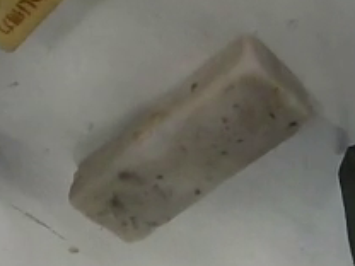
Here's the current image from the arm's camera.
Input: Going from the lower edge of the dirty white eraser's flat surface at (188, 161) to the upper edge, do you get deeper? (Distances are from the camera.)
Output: no
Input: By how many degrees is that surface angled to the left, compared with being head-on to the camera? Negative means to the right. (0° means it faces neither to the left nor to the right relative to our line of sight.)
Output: 0
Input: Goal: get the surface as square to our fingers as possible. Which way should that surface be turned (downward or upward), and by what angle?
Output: turn it downward by 16°
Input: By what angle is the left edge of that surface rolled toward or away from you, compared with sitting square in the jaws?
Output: 0°
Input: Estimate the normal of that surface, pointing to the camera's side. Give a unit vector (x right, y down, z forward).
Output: (-0.02, 0.63, -0.78)
